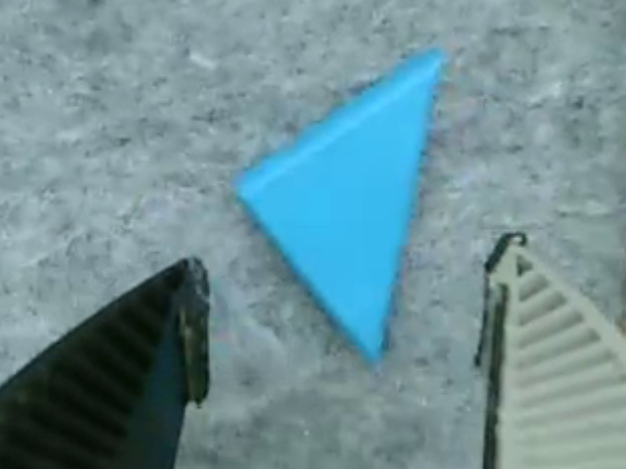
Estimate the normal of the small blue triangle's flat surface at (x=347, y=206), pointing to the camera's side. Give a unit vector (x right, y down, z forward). (0.04, 0.34, -0.94)
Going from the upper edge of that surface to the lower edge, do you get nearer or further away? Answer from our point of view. further away
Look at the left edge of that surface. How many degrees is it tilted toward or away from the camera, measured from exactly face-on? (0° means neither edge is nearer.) 4 degrees toward
